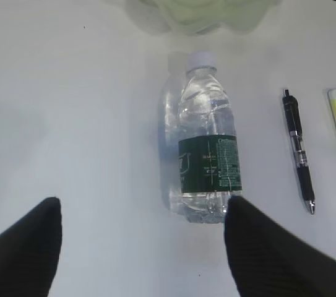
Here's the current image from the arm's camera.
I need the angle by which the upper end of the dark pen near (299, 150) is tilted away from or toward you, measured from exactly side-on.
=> Away from me by 4°.
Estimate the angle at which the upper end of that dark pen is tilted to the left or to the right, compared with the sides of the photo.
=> To the left by 11°.
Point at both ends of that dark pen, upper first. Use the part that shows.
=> (287, 89) and (312, 214)
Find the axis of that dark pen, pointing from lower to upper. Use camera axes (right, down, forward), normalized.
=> (-0.12, -0.98, 0.13)
